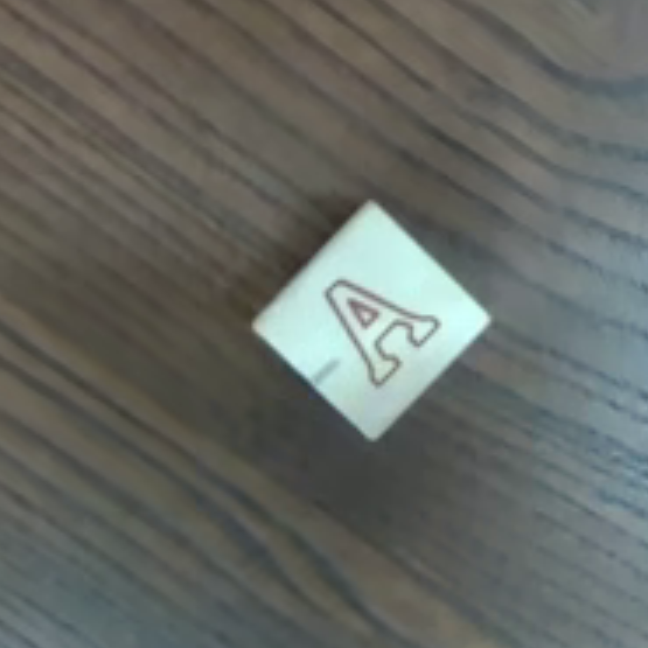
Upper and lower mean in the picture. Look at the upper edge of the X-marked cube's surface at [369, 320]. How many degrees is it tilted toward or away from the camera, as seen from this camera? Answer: toward by 3°
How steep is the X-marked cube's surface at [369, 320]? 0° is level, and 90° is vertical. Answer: 1°
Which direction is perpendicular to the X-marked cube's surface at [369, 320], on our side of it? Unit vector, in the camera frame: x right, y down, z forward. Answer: x=-0.07, y=0.05, z=-1.00
